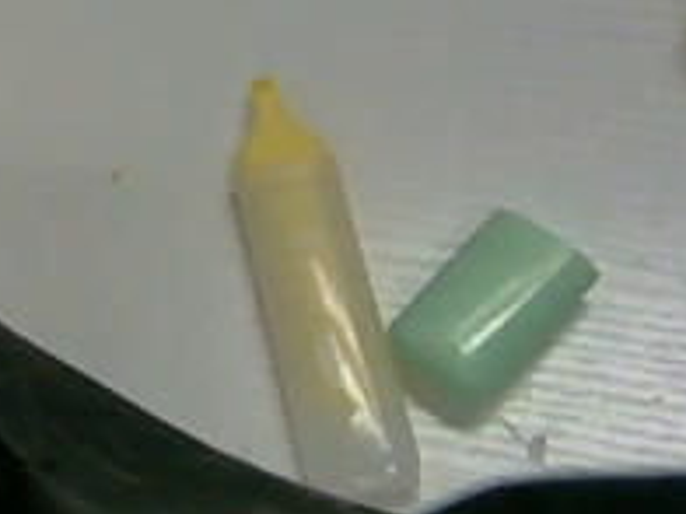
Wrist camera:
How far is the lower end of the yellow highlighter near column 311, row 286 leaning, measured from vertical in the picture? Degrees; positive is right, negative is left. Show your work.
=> Ends: lower column 371, row 508; upper column 254, row 80
Result: 15
